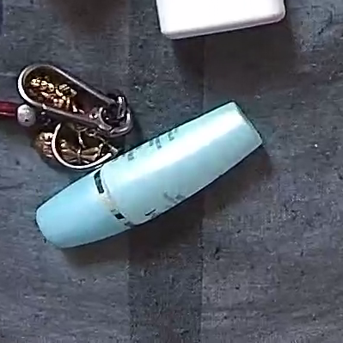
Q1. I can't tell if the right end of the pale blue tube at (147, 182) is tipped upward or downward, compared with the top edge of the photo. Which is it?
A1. Up.

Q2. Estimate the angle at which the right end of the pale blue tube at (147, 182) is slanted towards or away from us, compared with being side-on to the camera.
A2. 13 degrees towards.

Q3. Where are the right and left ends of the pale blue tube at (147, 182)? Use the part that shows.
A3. (249, 122) and (42, 233)

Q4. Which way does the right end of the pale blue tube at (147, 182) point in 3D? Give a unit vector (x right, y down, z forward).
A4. (0.84, -0.52, -0.17)

